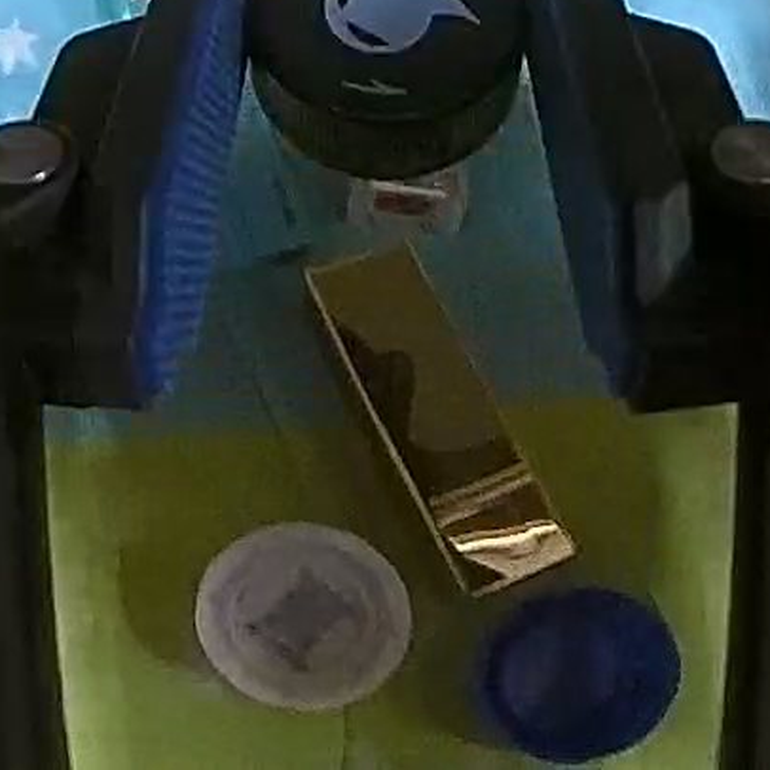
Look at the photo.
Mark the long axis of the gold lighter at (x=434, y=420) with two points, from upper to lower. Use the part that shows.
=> (x=351, y=250) and (x=521, y=585)
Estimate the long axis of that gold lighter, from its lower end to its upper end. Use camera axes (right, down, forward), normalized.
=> x=-0.40, y=-0.89, z=0.21
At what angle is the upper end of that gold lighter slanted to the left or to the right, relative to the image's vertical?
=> Left by 27°
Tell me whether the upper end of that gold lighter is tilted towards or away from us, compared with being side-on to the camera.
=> Away
